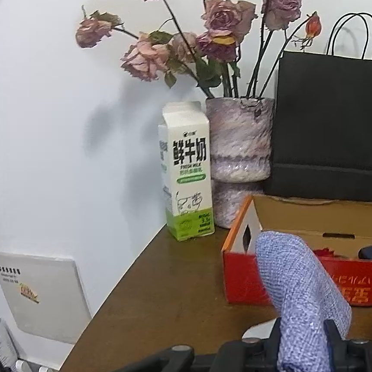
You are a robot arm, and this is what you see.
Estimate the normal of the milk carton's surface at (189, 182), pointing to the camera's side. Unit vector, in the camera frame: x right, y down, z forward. (0.31, 0.21, -0.93)
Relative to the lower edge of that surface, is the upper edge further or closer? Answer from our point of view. closer
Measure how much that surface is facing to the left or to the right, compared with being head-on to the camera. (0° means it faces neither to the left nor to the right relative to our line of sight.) to the right by 19°
